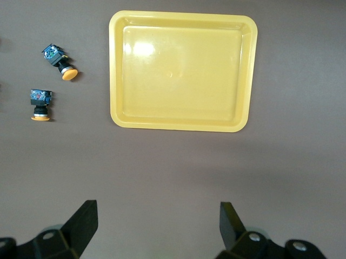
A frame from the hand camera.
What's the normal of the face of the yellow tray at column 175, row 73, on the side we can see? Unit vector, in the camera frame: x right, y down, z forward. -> [-0.02, 0.21, -0.98]
